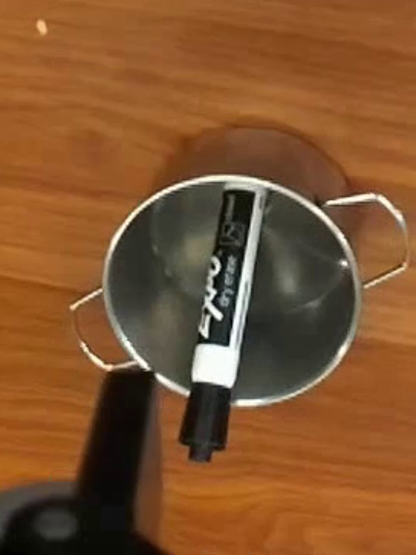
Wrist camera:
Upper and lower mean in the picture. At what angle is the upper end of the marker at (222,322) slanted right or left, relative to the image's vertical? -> 10 degrees right
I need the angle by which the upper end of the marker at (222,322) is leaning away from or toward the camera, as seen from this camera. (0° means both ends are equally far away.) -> 13 degrees away from the camera
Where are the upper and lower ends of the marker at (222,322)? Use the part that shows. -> (245,184) and (199,461)
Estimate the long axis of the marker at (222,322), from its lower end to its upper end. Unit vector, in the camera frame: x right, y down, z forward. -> [0.17, -0.95, 0.26]
